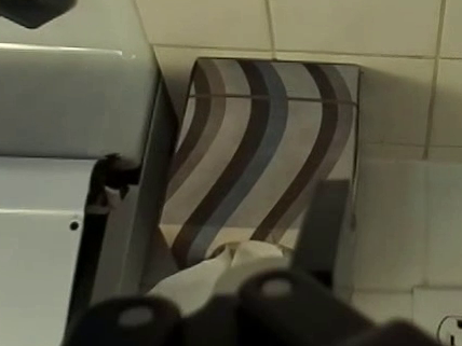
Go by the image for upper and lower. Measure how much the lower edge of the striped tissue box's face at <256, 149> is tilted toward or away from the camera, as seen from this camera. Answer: toward the camera by 31°
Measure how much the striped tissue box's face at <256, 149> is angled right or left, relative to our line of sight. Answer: left by 10°
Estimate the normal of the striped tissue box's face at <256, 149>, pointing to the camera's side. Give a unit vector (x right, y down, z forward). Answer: (-0.18, -0.49, -0.86)
